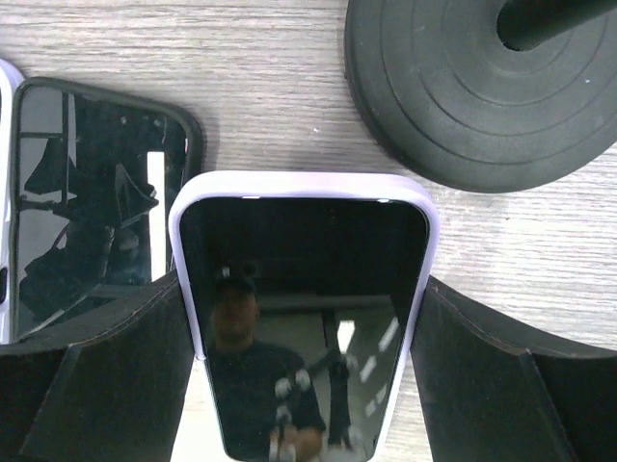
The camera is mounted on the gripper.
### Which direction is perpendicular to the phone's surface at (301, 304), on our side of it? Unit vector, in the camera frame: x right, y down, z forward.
x=0.01, y=0.49, z=-0.87

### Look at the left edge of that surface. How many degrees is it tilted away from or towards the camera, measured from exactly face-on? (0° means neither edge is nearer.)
0°

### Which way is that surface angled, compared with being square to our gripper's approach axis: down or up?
Up

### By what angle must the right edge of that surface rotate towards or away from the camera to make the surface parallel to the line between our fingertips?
Turn it towards the camera by 1°

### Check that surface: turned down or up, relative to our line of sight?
Down

